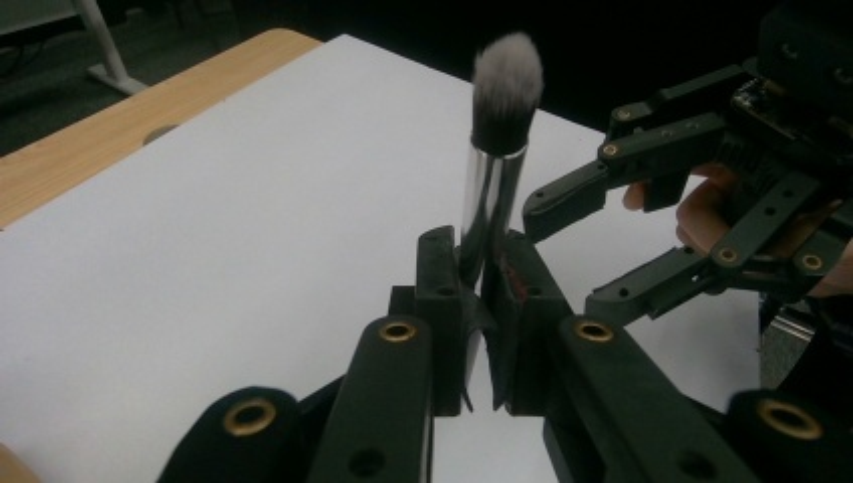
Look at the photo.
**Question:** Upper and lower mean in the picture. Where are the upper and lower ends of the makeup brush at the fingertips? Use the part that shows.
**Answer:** (520, 32) and (471, 287)

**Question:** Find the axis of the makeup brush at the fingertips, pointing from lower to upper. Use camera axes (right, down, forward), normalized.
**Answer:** [0.05, -0.71, -0.71]

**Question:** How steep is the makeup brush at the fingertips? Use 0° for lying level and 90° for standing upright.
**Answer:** 84 degrees.

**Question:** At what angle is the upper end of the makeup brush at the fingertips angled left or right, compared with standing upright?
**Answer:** 6 degrees left.

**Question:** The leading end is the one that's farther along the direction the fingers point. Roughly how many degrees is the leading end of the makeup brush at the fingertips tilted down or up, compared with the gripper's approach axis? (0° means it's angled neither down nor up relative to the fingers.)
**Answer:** 63 degrees down.

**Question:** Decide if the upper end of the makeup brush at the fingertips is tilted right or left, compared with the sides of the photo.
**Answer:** Right.

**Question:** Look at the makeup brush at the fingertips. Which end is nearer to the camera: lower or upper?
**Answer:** Upper.

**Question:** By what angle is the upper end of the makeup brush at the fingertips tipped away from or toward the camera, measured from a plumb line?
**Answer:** 3 degrees away.

